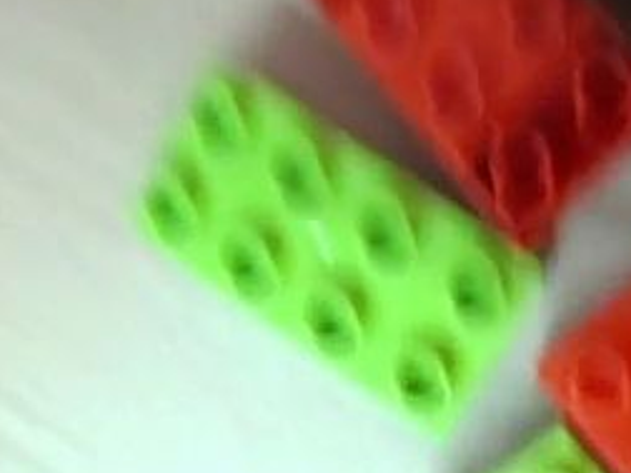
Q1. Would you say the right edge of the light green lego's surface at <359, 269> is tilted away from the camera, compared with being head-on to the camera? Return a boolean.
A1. false

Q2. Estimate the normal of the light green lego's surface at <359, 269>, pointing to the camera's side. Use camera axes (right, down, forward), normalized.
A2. x=-0.31, y=0.10, z=-0.95

